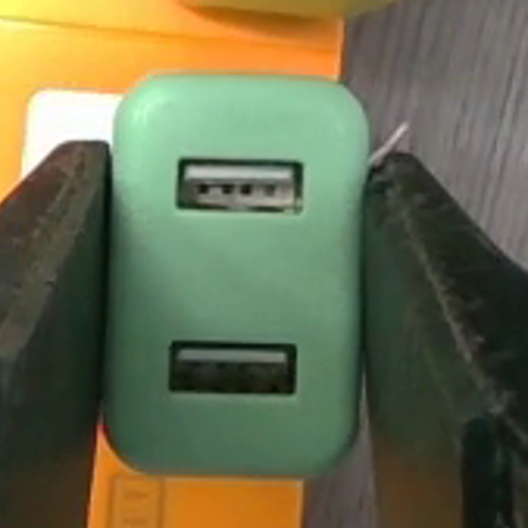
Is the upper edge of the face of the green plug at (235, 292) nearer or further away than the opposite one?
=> nearer
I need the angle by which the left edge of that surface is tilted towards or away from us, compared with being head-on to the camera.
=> 2 deg towards us
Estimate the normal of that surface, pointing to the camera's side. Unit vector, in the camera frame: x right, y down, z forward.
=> x=0.06, y=0.15, z=-0.99
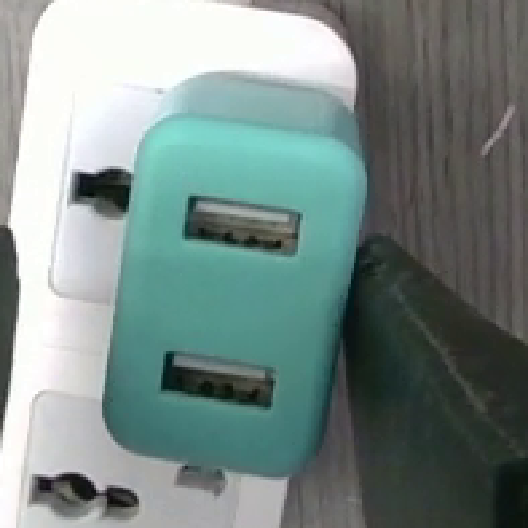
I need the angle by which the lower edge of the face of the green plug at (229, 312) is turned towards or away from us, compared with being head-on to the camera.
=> 18 deg away from us
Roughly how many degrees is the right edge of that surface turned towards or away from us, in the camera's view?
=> 4 deg towards us
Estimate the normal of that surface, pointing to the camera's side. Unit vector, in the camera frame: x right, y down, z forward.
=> x=-0.03, y=0.27, z=-0.96
